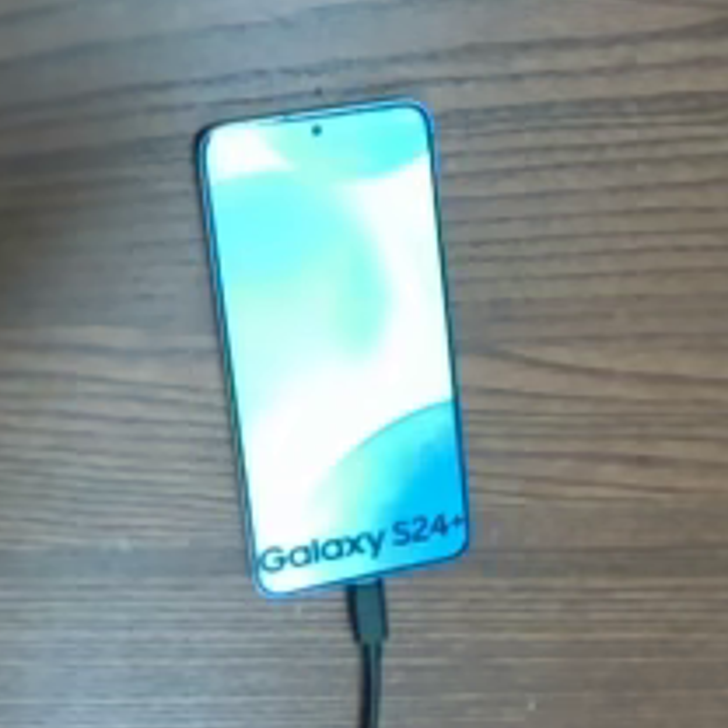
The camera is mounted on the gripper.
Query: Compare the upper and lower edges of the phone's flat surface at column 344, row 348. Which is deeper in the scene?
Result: lower
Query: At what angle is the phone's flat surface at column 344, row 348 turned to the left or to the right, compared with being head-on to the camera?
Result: right by 14 deg
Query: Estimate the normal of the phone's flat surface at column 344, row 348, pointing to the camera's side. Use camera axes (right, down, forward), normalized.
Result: [0.25, 0.31, -0.92]
